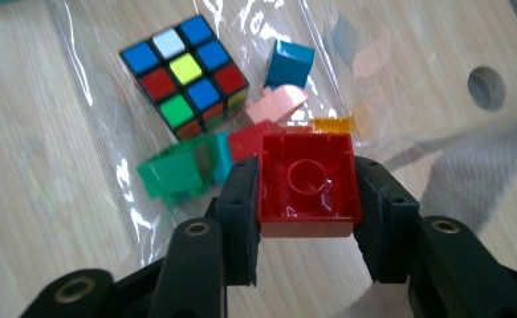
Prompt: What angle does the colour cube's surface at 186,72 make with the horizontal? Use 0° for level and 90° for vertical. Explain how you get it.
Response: Normal (right, down, forward): [0.15, -0.13, -0.98]
Up: [0.17, -0.13, -0.98]
Result: 1°

